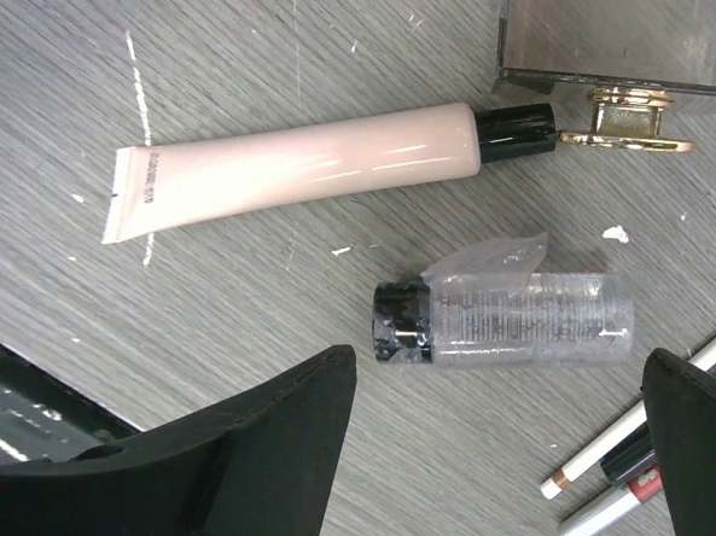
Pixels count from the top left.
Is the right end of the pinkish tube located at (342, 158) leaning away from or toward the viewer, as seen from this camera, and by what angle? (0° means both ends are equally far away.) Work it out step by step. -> Ends: right (553, 121); left (88, 204)
Axis, left to right (right, down, forward): (0.95, -0.18, -0.25)
Result: toward by 16 deg
